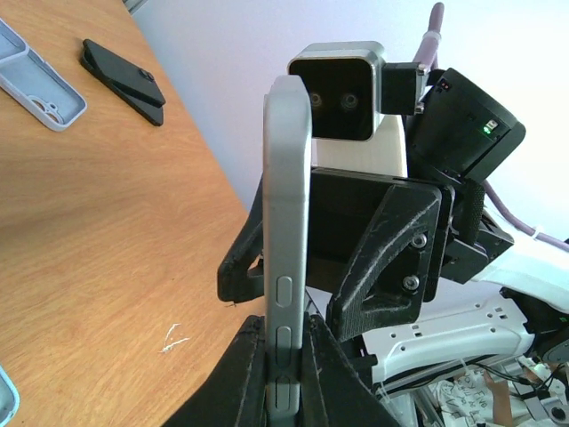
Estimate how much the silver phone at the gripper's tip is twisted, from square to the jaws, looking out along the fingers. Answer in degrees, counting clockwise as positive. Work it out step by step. Ends: upper column 286, row 75; lower column 284, row 426
Axis, lower to upper (right, down, forward): [0.00, -0.92, -0.39]
Fingers: [0.01, -0.44, 0.90]
Result: 0
